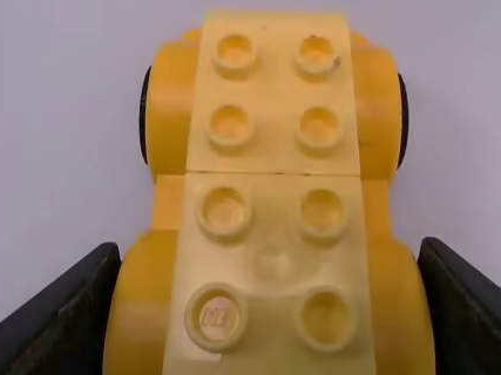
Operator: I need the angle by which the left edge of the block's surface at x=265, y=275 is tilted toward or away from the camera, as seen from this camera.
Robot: away by 3 deg
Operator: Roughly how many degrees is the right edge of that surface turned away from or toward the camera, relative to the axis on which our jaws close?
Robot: toward by 1 deg
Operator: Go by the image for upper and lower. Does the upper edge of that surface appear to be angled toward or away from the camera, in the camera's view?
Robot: away
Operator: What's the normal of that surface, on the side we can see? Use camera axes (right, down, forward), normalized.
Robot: x=-0.07, y=-0.33, z=-0.94
